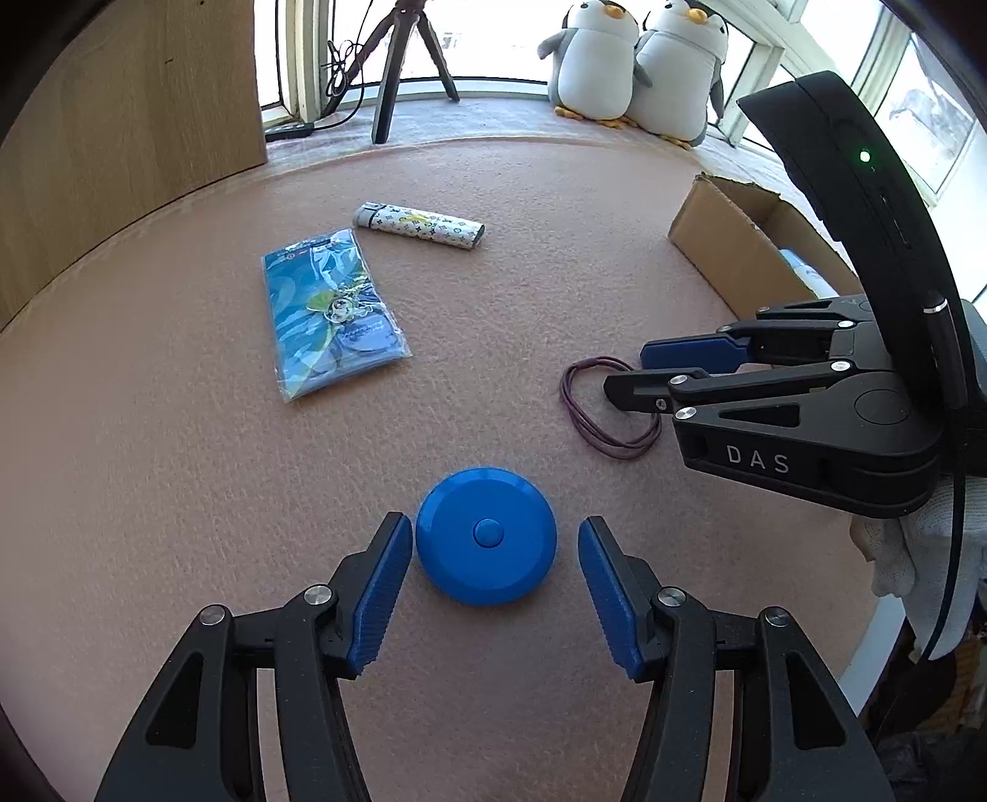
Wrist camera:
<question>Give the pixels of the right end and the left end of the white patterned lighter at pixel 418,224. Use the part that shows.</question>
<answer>481,239 and 354,212</answer>
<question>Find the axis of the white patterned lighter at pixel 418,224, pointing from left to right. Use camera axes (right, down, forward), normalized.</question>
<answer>x=0.95, y=0.32, z=-0.02</answer>
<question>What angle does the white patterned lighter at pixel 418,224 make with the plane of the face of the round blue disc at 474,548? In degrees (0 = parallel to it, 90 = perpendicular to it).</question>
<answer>1 degree</answer>
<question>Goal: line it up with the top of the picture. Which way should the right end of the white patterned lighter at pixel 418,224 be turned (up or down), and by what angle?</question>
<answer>turn it 12 degrees up</answer>
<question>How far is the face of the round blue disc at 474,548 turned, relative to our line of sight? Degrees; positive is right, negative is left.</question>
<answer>3</answer>
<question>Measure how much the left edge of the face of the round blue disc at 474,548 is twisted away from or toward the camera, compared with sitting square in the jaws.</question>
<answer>5 degrees toward</answer>
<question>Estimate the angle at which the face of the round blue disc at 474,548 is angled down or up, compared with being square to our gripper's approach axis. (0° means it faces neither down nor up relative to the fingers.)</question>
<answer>36 degrees up</answer>
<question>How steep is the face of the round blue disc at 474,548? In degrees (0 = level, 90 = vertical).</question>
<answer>7 degrees</answer>
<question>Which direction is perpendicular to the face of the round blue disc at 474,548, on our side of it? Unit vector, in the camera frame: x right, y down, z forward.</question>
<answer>x=0.10, y=-0.40, z=-0.91</answer>
